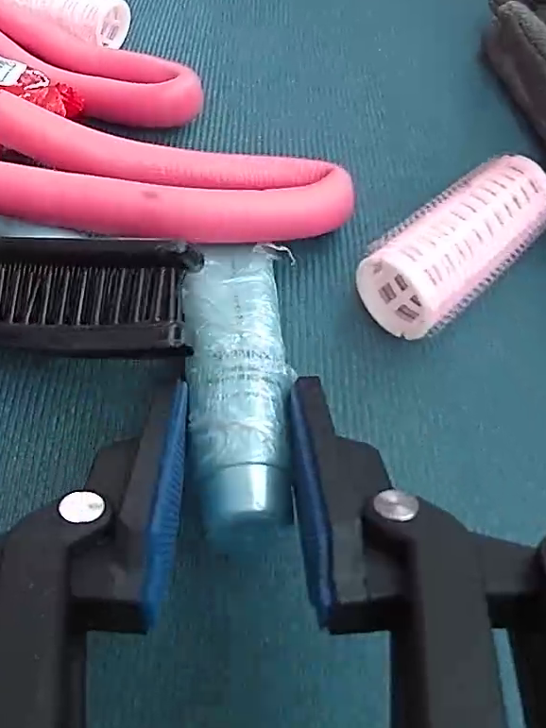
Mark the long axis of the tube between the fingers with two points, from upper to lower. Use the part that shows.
column 226, row 246 and column 244, row 536

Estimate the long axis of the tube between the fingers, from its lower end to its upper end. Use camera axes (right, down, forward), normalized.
(-0.09, -0.86, 0.51)

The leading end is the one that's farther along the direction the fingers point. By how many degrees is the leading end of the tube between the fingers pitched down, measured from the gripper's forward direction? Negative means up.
-33

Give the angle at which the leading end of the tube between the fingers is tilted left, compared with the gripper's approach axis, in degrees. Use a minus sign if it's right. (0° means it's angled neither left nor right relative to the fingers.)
4

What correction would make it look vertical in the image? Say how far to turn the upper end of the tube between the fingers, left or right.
Turn it right by 4°.

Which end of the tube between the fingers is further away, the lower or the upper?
The upper end.

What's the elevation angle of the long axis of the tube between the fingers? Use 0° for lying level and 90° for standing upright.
4°.

